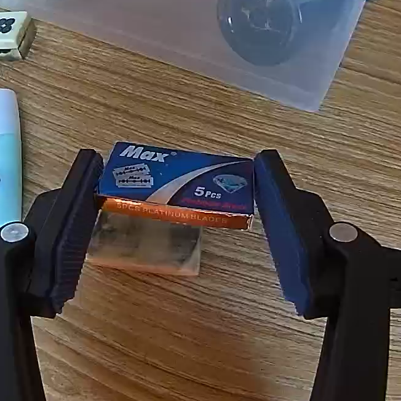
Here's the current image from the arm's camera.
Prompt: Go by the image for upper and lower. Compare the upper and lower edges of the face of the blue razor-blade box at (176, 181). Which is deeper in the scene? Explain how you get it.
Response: Normal (right, down, forward): [0.10, -0.60, -0.79]
Result: The upper edge.

